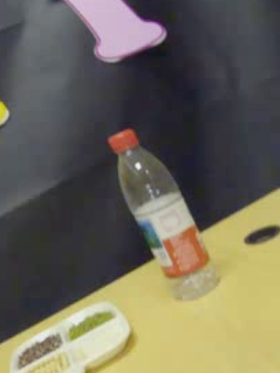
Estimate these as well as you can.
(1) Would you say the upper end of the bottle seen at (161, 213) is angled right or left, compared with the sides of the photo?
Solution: left
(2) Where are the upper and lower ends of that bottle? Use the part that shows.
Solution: (119, 132) and (199, 296)
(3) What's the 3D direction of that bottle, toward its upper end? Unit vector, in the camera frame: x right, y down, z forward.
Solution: [-0.40, -0.92, 0.02]
